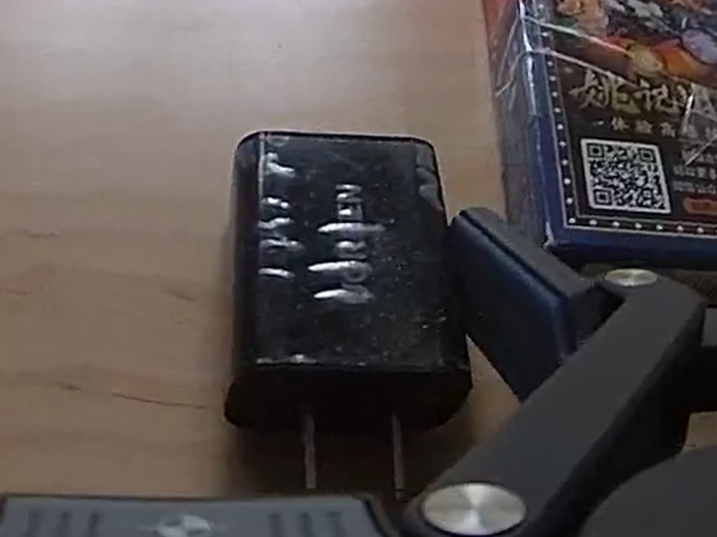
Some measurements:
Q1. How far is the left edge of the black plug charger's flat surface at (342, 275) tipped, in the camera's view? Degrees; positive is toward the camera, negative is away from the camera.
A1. 6

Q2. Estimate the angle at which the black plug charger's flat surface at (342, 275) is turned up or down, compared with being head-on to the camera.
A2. Up by 31 degrees.

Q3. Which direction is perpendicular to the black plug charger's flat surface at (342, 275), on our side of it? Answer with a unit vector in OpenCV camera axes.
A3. x=0.11, y=-0.52, z=-0.85

